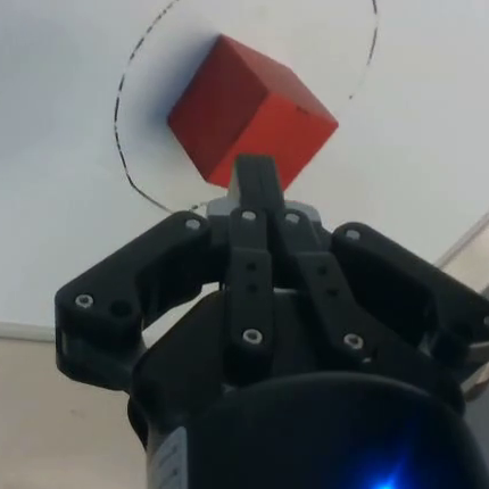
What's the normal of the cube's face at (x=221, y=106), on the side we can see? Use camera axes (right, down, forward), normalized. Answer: (-0.76, -0.14, -0.64)
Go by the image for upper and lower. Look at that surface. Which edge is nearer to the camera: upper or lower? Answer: the lower edge
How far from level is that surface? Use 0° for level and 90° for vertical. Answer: 87°
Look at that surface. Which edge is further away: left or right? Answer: the left edge
